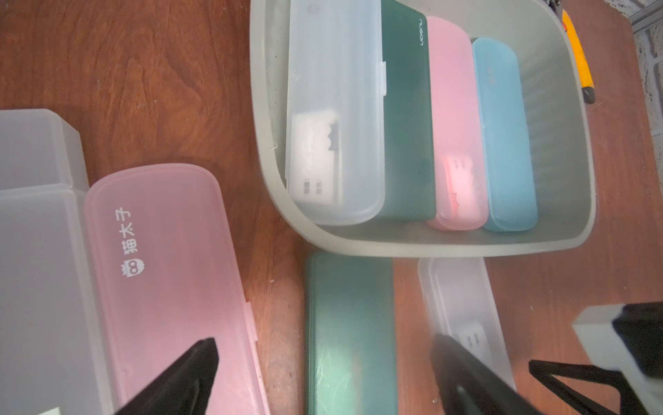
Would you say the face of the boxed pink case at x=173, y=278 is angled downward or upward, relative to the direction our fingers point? up
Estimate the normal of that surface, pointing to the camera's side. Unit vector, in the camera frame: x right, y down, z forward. x=0.43, y=-0.17, z=-0.89
